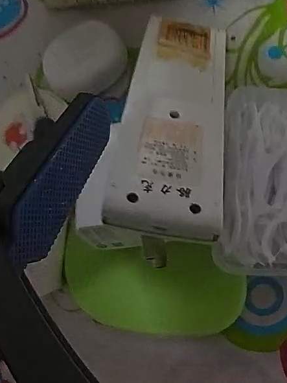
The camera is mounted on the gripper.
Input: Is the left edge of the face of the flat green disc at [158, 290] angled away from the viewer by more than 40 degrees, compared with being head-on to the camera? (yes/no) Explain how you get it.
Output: Normal (right, down, forward): (-0.32, -0.22, -0.92)
Result: no
